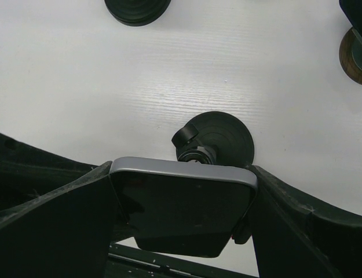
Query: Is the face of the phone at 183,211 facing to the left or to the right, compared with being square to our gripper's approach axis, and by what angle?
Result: To the left by 6°.
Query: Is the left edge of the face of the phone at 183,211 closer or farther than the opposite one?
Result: Farther.
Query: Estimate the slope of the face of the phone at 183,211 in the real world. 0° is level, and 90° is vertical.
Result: 41°.
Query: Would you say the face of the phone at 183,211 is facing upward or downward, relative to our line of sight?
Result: Downward.
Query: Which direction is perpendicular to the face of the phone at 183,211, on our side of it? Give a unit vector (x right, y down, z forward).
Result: (-0.12, 0.67, -0.73)
